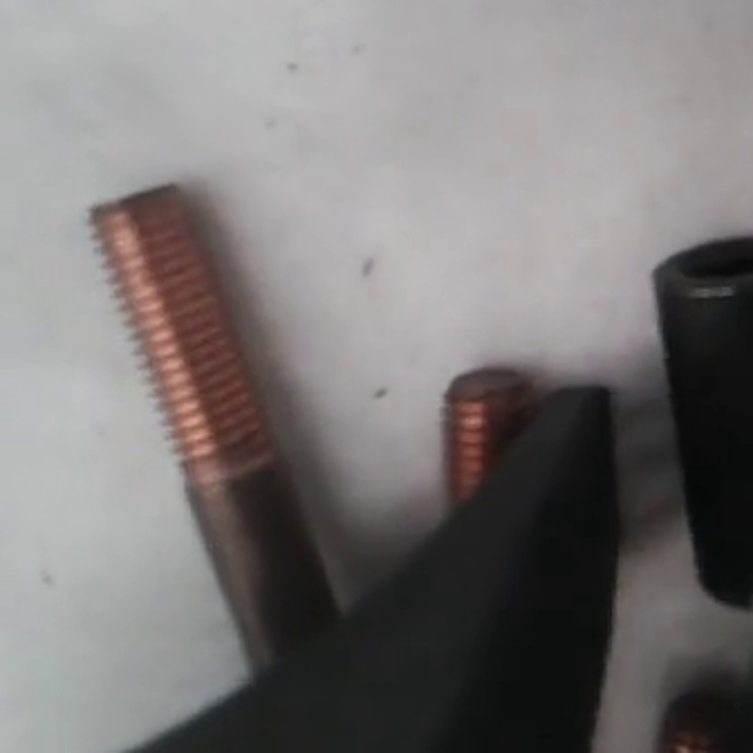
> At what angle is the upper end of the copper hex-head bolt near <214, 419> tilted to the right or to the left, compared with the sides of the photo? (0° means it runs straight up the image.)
20 degrees left
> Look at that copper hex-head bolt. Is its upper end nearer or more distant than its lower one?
Nearer
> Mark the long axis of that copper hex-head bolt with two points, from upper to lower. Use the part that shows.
<130, 196> and <299, 647>
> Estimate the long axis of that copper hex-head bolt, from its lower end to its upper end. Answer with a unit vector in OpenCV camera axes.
(-0.33, -0.92, -0.22)
